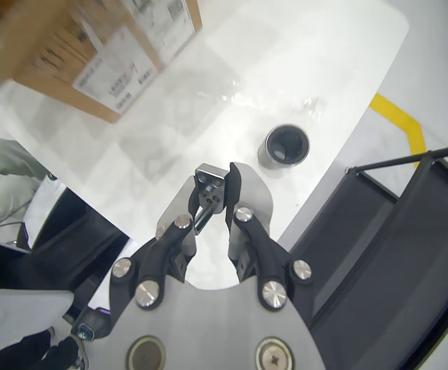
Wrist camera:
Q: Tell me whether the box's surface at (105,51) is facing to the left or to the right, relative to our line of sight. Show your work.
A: Normal (right, down, forward): x=0.72, y=0.69, z=0.01
Result: Right
